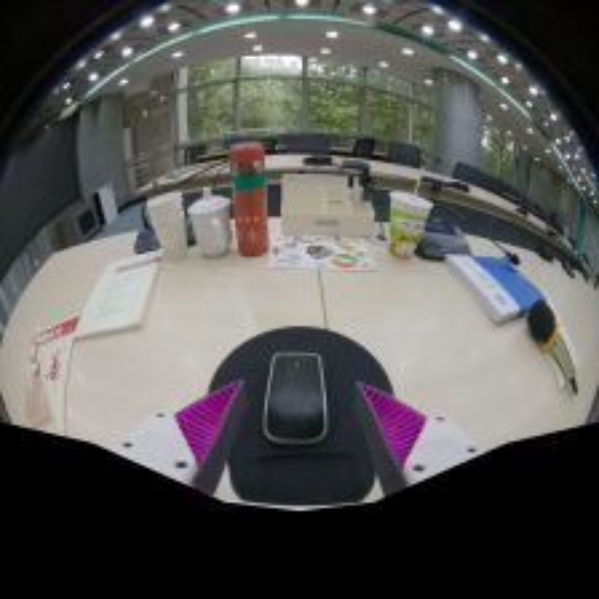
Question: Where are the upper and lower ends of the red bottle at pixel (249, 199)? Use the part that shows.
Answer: (246, 143) and (254, 256)

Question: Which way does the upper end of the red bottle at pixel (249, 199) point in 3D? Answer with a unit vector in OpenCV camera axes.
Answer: [0.00, -0.79, -0.61]

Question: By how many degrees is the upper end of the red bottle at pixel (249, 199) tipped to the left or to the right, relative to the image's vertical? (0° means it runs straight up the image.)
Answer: Left by 4°.

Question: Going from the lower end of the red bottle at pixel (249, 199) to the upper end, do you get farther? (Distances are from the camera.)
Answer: No.

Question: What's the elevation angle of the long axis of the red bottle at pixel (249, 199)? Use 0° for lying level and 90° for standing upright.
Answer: 86°.

